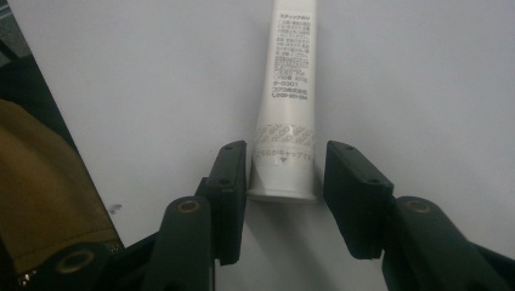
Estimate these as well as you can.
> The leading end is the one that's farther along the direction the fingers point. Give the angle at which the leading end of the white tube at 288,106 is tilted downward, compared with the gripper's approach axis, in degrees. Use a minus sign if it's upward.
-56
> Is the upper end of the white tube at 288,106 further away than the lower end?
yes
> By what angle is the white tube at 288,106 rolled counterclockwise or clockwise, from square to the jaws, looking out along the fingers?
CW by 8 degrees
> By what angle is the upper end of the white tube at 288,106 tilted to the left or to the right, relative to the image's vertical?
right by 5 degrees
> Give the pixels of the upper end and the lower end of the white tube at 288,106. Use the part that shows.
297,0 and 279,202
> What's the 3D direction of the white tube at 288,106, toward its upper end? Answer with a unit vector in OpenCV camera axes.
(0.11, -0.96, 0.27)
